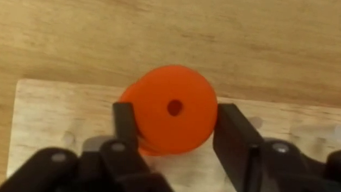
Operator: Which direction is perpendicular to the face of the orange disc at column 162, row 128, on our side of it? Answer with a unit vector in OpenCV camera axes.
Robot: (0.12, -0.10, -0.99)
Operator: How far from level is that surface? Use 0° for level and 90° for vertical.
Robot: 8°
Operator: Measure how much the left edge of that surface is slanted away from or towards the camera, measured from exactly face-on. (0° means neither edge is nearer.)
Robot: 6° towards the camera
